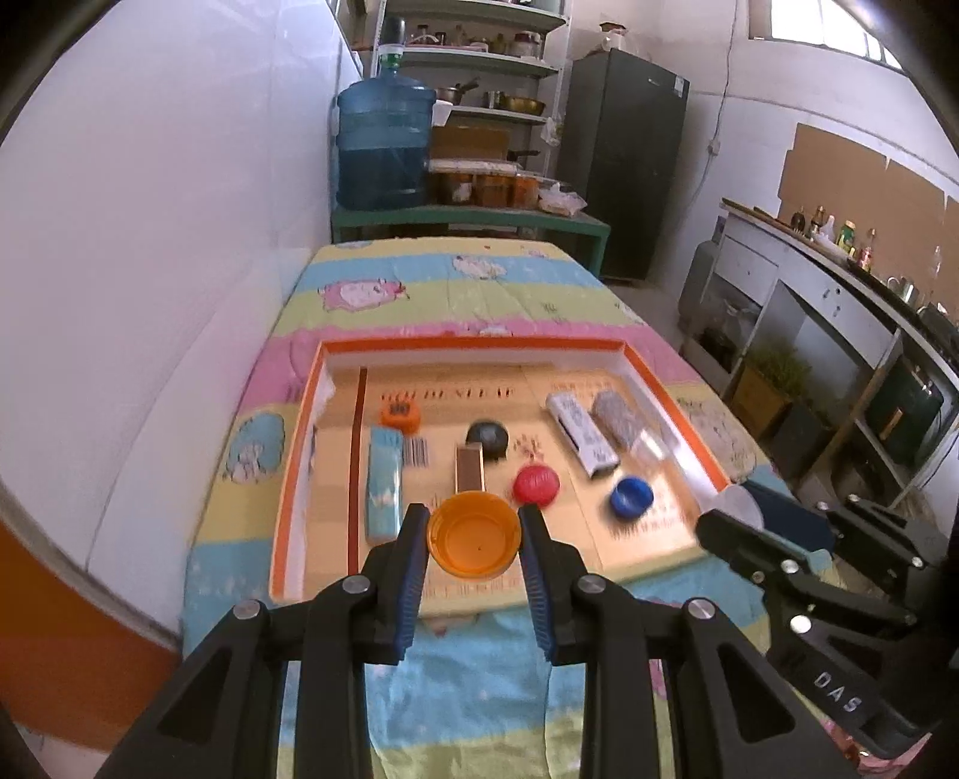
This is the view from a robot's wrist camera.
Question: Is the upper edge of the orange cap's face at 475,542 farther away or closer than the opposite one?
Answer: Farther away

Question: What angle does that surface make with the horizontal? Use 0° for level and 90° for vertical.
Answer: 19 deg

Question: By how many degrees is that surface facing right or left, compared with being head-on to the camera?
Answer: Left by 1 deg

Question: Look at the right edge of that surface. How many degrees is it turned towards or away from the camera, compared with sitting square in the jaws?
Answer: Towards by 2 deg

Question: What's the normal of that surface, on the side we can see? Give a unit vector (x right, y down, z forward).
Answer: (-0.01, -0.57, -0.82)

